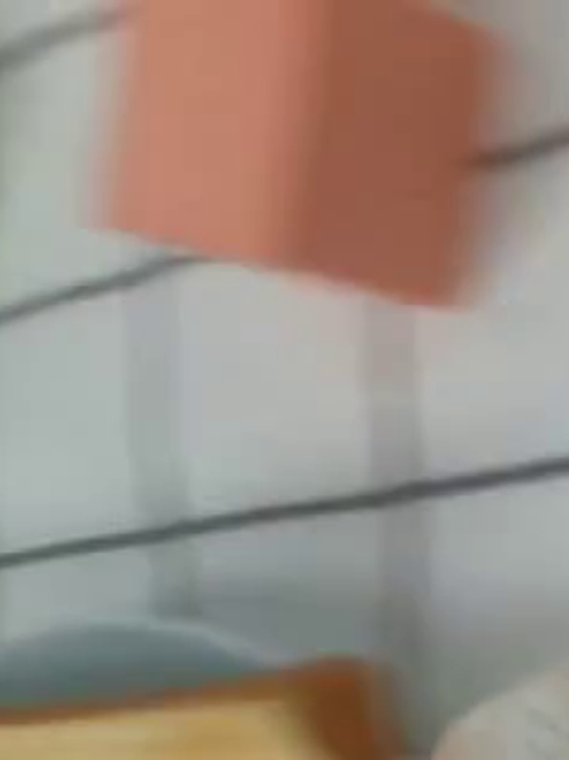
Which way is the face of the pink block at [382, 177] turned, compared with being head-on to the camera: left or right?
right
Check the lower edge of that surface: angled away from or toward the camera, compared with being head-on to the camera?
away
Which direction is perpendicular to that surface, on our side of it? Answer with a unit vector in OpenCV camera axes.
(0.66, 0.19, -0.73)
